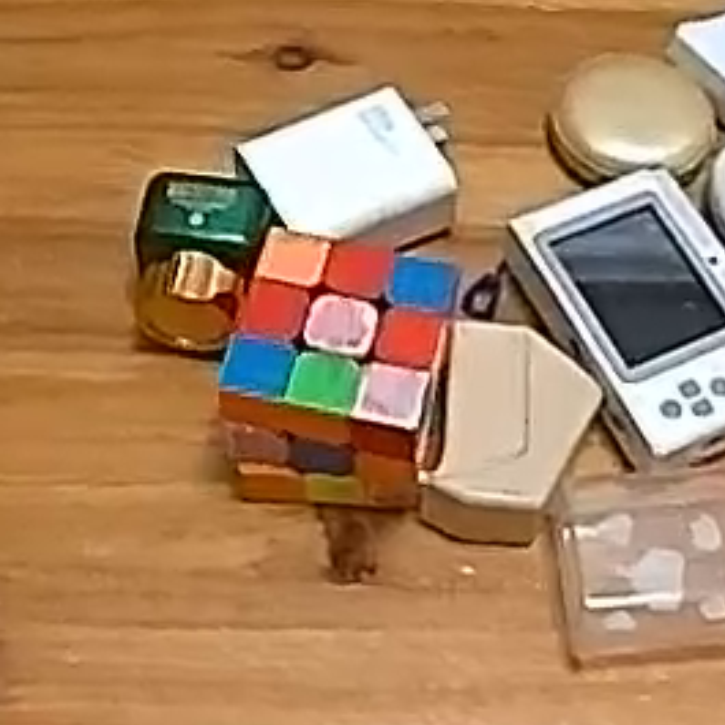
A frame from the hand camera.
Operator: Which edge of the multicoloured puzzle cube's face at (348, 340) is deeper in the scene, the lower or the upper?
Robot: Upper
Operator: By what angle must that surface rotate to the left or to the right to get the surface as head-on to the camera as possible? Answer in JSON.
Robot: {"turn": "left", "degrees": 1}
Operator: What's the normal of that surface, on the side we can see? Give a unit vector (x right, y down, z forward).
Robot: [0.02, -0.52, -0.85]
